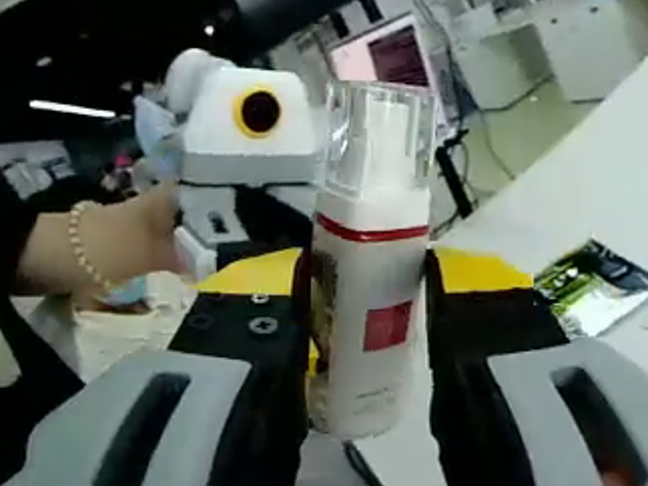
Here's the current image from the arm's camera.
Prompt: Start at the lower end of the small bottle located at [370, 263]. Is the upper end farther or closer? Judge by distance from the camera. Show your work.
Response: Ends: upper [385, 84]; lower [353, 438]
Axis, lower to upper (right, down, forward): x=0.05, y=-0.90, z=-0.44
Result: closer

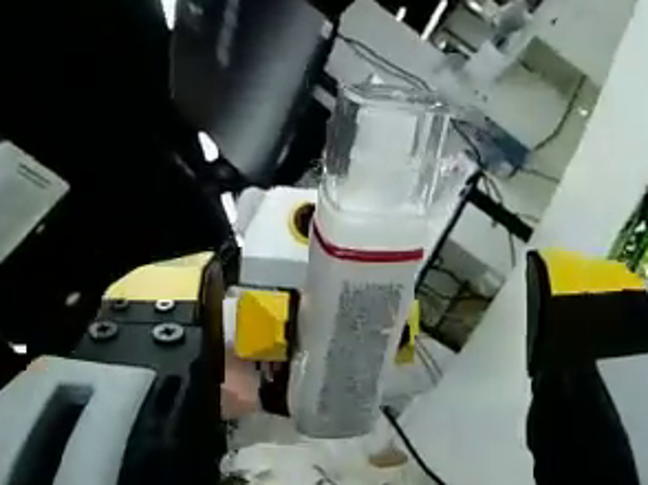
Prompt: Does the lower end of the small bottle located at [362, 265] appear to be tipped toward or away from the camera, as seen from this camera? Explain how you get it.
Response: Ends: lower [324, 438]; upper [397, 86]
Axis, upper to lower (right, down, forward): x=-0.14, y=0.85, z=0.50
Result: away from the camera

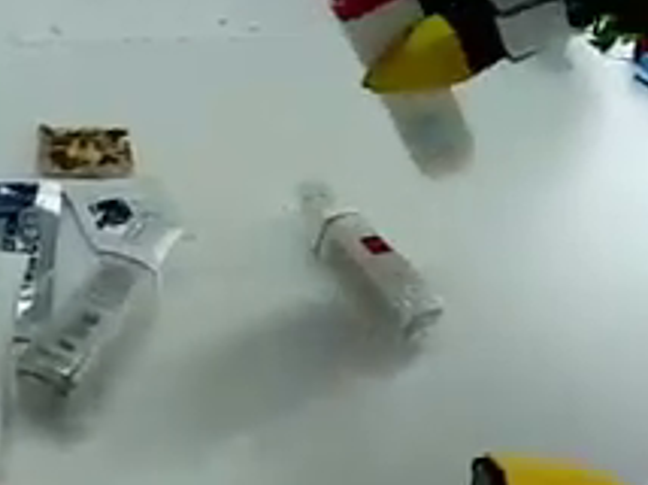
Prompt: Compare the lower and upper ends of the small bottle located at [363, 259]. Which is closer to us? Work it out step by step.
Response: Ends: upper [297, 189]; lower [428, 329]
Axis, lower to upper (right, down, forward): x=-0.57, y=-0.61, z=0.56
Result: the lower end

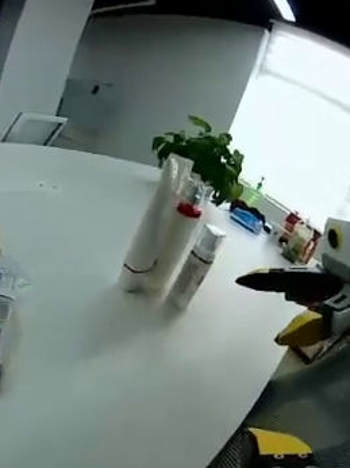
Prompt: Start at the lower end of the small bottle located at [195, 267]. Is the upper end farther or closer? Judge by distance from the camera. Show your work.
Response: Ends: upper [216, 227]; lower [173, 307]
Axis, lower to upper (right, down, forward): x=0.41, y=-0.86, z=-0.29
Result: closer

